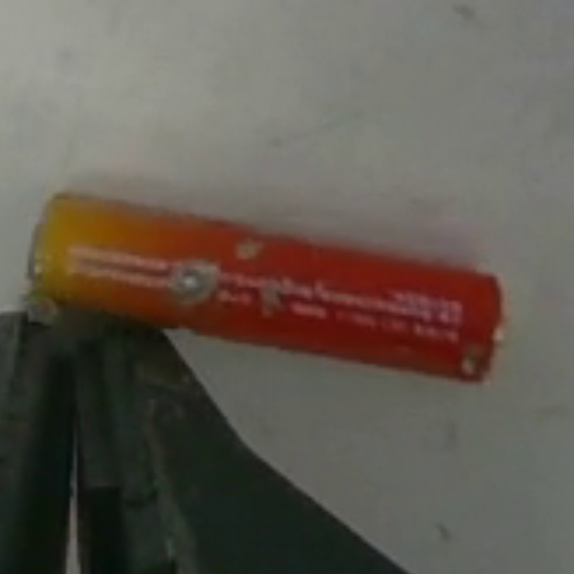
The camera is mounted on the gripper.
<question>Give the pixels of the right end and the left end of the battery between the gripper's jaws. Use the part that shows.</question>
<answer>(500, 336) and (35, 240)</answer>
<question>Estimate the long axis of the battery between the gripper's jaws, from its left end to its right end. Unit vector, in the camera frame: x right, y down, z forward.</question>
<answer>x=0.98, y=0.20, z=0.05</answer>
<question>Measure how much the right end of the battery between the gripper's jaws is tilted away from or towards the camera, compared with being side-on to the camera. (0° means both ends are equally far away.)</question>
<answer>Away by 2 degrees.</answer>
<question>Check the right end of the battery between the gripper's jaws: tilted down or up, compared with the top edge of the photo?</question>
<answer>Down.</answer>
